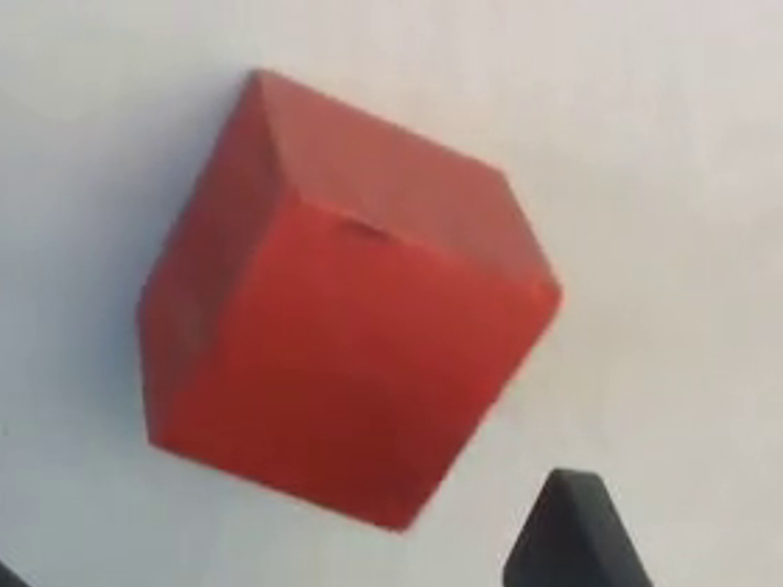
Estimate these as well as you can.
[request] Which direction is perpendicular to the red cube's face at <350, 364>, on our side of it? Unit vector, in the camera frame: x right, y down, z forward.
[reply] (0.16, 0.49, -0.86)
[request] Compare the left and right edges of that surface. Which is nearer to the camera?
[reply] The left edge.
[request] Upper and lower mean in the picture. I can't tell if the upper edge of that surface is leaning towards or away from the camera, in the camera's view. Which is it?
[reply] Towards the camera.
